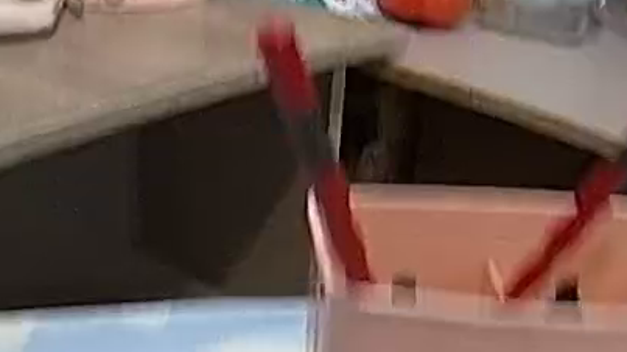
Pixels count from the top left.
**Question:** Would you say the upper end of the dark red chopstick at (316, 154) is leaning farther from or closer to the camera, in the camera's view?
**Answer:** Closer

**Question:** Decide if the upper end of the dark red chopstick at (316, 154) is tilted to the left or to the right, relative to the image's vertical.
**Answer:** Left

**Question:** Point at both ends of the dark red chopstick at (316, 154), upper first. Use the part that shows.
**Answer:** (268, 23) and (362, 285)

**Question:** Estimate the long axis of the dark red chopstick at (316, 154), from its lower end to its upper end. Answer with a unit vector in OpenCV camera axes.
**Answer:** [-0.26, -0.74, -0.62]

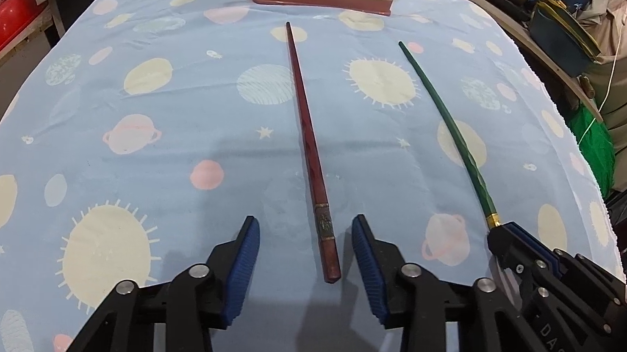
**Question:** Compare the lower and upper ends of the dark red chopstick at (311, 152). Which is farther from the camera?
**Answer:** Upper

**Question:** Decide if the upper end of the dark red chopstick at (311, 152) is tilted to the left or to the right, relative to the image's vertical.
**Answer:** Left

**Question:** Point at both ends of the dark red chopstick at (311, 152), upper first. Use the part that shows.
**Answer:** (287, 22) and (334, 283)

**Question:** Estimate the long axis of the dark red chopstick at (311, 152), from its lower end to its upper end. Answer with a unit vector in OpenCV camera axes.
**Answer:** [-0.15, -0.86, 0.49]

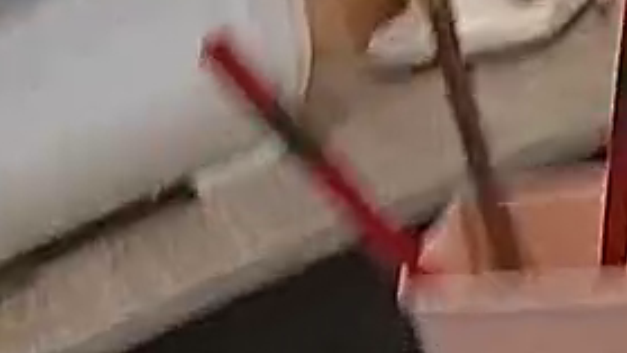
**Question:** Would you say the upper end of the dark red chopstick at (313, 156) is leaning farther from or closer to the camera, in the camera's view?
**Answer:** Closer

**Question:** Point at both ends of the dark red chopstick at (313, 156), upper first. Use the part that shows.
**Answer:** (207, 35) and (421, 277)

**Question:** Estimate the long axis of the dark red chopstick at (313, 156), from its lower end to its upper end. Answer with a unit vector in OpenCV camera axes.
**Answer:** [-0.66, -0.71, -0.26]

